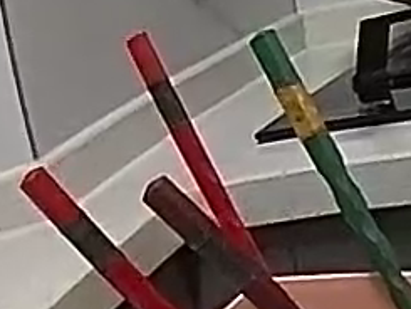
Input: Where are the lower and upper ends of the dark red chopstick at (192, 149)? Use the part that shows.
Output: (253, 263) and (134, 35)
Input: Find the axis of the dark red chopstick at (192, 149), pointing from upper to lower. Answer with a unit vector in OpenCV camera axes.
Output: x=0.49, y=0.87, z=-0.05
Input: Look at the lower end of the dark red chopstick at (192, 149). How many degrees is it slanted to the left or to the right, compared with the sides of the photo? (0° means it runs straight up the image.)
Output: 27 deg right.
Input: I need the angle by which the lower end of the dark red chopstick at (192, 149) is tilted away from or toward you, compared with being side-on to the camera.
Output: 4 deg toward.
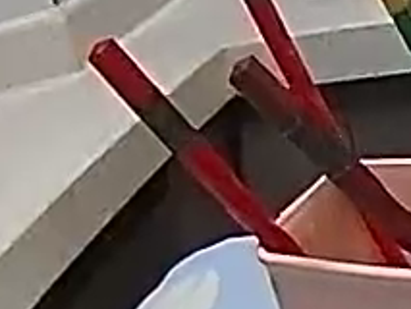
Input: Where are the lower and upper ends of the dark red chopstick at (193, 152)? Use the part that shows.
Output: (295, 262) and (94, 42)
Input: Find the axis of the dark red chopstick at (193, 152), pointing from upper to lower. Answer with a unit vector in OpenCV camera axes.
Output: x=0.66, y=0.69, z=0.31
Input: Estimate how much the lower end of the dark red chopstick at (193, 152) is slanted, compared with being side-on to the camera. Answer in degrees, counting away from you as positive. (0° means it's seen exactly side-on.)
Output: 18
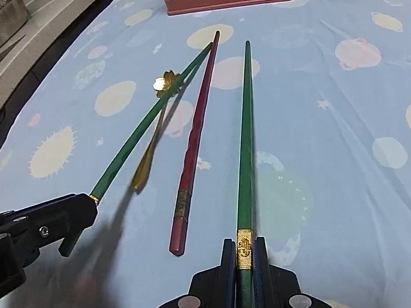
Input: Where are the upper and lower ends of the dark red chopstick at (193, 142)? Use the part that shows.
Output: (218, 31) and (175, 255)
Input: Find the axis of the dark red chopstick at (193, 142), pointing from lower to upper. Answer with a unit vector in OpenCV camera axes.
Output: x=0.12, y=-0.79, z=0.60
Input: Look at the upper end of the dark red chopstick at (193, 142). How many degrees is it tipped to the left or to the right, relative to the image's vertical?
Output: 11 deg right.
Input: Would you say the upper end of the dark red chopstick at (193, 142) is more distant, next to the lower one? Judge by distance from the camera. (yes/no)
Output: Yes.
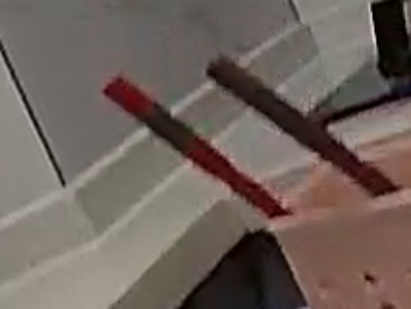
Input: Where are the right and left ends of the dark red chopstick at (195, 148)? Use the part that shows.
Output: (285, 217) and (107, 81)
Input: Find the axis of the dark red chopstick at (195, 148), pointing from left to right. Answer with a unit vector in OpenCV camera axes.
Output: x=0.78, y=0.61, z=0.16
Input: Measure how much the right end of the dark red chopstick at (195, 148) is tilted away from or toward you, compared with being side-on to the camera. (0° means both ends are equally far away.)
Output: 9 deg away.
